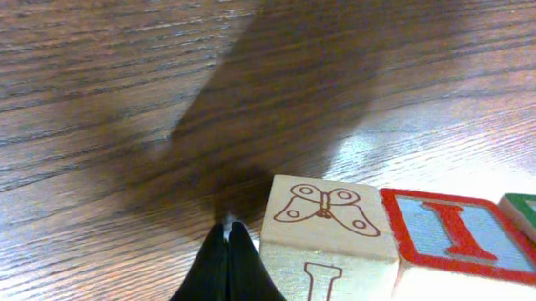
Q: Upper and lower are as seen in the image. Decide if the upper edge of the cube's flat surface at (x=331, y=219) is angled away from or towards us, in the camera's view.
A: Away.
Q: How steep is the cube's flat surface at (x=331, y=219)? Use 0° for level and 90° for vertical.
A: 87°.
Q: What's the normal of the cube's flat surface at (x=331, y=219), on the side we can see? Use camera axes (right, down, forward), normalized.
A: x=0.04, y=-0.86, z=-0.50
